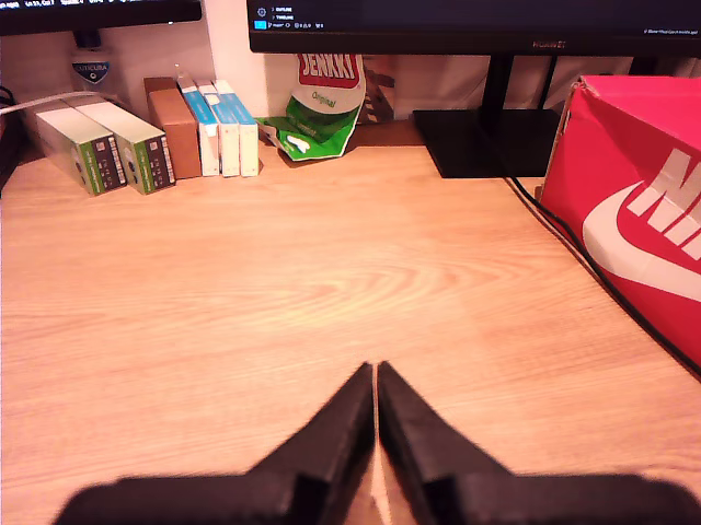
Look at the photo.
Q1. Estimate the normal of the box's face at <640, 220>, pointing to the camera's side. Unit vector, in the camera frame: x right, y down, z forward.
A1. x=-0.96, y=0.00, z=-0.26

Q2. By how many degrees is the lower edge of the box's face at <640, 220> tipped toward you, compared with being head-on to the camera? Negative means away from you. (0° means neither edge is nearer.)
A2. 4

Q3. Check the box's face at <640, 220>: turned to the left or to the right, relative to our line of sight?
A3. to the left

